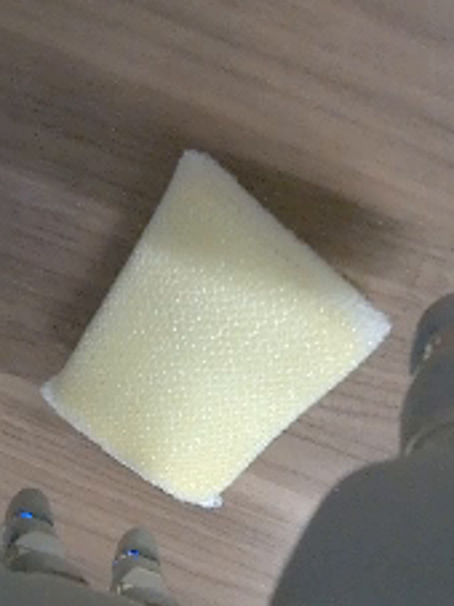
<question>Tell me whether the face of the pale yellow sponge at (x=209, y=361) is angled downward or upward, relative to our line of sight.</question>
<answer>Downward.</answer>
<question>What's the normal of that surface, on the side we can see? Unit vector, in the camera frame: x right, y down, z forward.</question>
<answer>[-0.25, 0.39, -0.89]</answer>
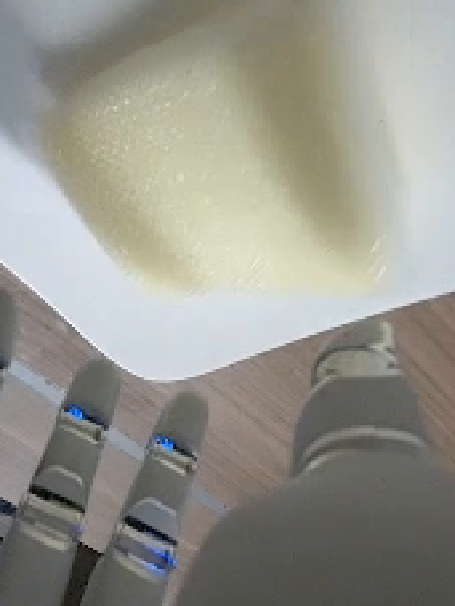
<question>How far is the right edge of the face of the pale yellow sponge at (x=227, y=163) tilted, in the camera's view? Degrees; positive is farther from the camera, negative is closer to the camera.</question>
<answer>-16</answer>
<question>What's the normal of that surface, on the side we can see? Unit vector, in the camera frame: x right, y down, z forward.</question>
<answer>[-0.22, 0.75, -0.62]</answer>
